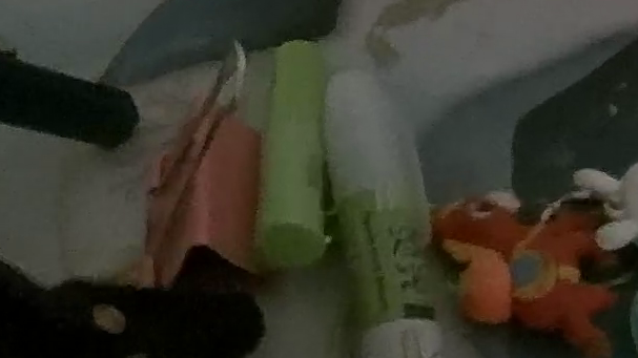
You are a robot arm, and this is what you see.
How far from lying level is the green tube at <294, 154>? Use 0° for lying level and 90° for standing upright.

9°.

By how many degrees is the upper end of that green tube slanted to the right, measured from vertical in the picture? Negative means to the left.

3

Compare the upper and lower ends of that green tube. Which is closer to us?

Lower.

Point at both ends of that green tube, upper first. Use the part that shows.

<301, 41> and <289, 269>

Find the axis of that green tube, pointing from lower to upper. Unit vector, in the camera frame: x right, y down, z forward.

[0.01, -0.67, 0.74]

